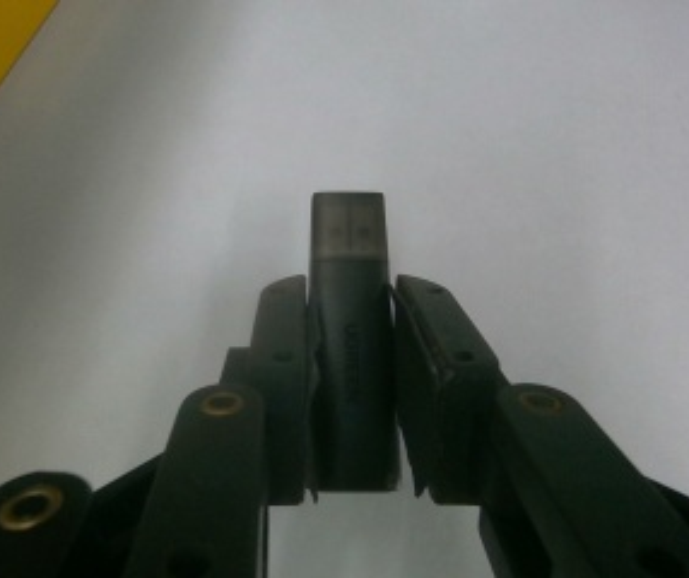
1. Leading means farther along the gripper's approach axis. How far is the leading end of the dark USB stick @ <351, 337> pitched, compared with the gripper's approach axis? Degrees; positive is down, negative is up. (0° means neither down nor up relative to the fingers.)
-52
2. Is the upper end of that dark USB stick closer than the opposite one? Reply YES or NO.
NO
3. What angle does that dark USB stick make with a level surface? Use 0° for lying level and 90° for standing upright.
1 degree
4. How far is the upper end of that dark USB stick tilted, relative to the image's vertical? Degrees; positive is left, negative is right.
1
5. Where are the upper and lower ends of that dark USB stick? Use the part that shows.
<348, 192> and <353, 490>
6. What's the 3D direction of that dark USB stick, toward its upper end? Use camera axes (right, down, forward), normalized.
(-0.01, -0.94, 0.35)
